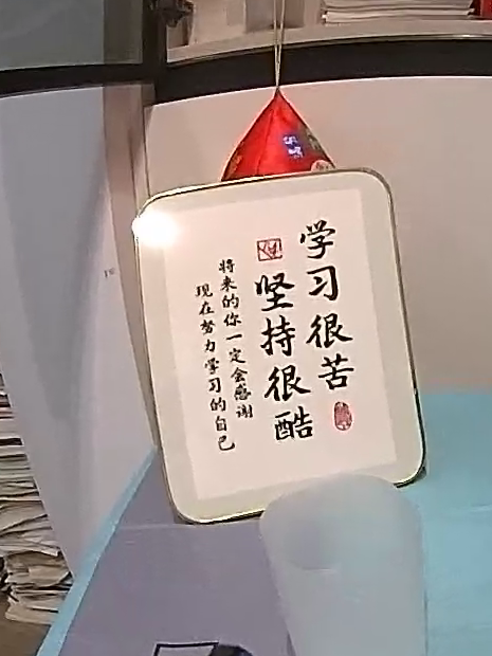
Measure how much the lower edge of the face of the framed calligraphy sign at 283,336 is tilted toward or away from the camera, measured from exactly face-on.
toward by 7°
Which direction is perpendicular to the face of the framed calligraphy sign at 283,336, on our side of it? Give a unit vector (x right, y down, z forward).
(-0.03, -0.13, -0.99)
